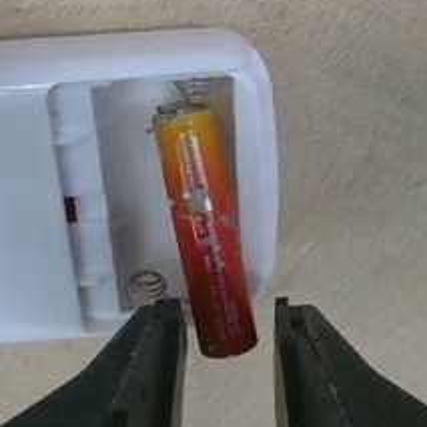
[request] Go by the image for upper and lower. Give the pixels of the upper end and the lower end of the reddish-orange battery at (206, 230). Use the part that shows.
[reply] (183, 105) and (230, 356)
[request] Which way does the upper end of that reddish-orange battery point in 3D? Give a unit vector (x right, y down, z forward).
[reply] x=-0.17, y=-0.94, z=-0.31
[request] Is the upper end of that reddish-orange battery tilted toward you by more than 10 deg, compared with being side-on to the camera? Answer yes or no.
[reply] yes
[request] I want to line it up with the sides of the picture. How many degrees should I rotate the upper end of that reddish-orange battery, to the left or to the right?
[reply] turn it 11 deg to the right
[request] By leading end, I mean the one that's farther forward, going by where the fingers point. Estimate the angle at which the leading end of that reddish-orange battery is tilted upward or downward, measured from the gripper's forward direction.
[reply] 58 deg upward
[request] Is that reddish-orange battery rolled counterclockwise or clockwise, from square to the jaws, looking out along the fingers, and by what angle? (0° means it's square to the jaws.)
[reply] 11 deg counterclockwise
